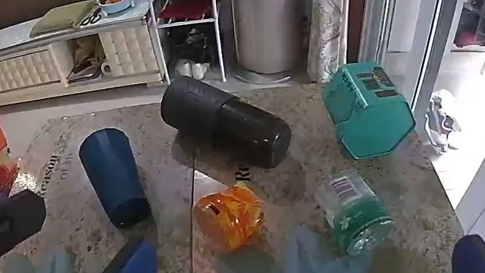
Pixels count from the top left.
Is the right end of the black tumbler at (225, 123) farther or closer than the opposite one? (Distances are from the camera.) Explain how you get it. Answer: Ends: right (286, 154); left (164, 92)
Axis, left to right (right, down, forward): [0.83, 0.42, -0.36]
Result: Closer.
